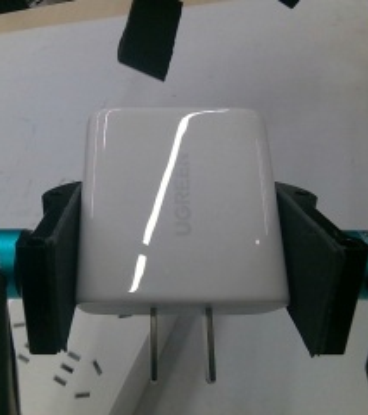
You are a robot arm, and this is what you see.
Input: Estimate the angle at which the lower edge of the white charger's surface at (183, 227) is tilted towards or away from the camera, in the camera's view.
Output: 18 deg towards the camera.
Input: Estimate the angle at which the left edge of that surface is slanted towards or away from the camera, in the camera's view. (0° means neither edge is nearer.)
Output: 8 deg towards the camera.
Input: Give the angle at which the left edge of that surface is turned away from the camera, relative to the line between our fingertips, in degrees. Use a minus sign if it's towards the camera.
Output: -2
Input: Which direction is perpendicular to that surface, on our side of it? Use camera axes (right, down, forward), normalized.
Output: [0.13, -0.36, -0.92]
